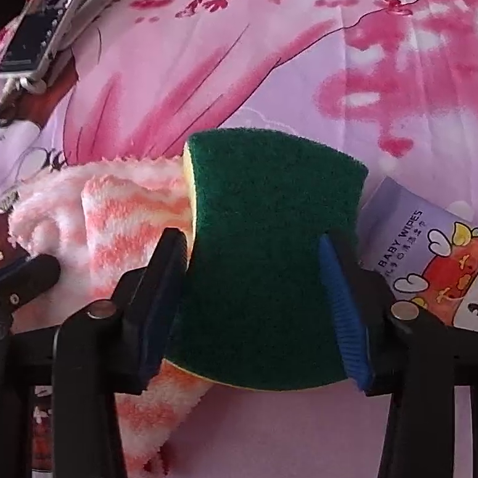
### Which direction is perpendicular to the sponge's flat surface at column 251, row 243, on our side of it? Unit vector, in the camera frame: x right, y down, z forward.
(0.03, -0.56, -0.83)

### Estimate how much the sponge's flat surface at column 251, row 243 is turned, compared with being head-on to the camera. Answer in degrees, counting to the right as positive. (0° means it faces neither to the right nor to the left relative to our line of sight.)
4

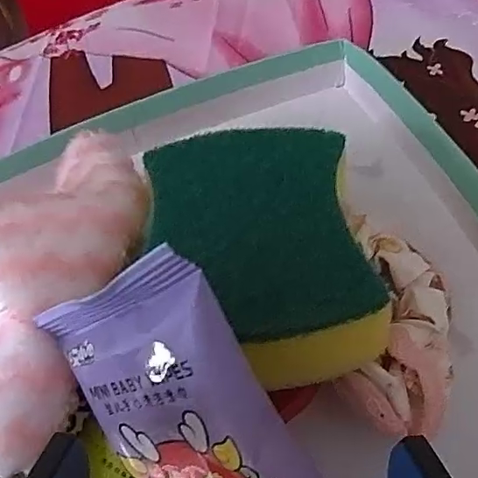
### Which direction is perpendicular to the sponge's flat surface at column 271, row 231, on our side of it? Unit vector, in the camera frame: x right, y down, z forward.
(-0.12, -0.71, -0.69)

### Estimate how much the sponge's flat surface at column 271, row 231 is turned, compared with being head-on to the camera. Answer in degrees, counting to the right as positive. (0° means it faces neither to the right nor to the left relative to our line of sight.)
-7

